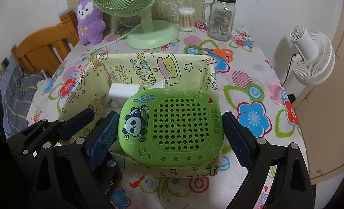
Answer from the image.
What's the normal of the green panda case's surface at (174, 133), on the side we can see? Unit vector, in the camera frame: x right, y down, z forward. [0.02, -0.42, -0.91]
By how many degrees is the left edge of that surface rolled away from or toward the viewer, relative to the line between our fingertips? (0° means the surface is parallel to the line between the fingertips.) 0°
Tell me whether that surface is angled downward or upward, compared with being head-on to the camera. Up
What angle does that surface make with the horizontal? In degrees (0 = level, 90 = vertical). 8°
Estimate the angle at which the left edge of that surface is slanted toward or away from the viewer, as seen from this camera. Toward by 2°
